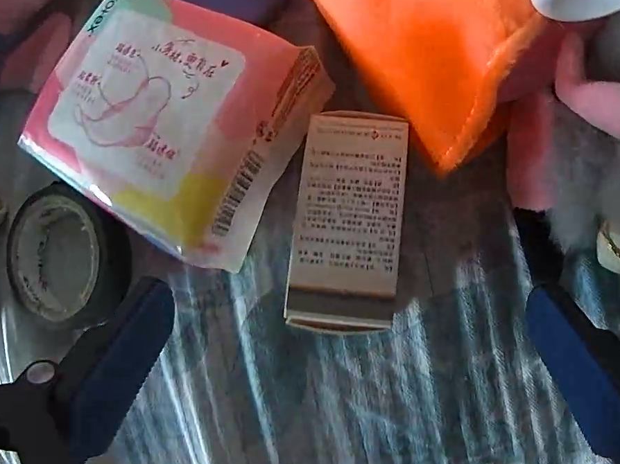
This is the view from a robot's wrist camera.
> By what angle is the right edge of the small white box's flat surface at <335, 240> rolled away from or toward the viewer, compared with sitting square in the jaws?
3 degrees toward the viewer
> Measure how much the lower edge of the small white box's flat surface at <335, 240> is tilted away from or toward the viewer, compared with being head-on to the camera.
6 degrees toward the viewer
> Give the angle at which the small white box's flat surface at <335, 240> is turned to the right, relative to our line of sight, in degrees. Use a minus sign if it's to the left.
-4
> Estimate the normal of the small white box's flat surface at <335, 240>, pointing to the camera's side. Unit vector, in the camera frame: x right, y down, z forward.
[-0.12, -0.12, -0.98]
